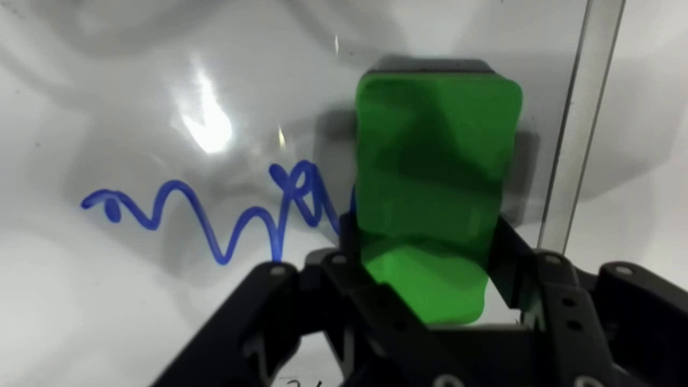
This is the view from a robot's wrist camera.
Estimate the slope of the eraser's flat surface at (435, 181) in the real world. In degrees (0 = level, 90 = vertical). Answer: 3°
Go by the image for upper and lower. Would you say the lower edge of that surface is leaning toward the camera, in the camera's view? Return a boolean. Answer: False
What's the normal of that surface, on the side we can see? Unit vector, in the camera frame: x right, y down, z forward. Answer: [-0.01, 0.38, -0.93]
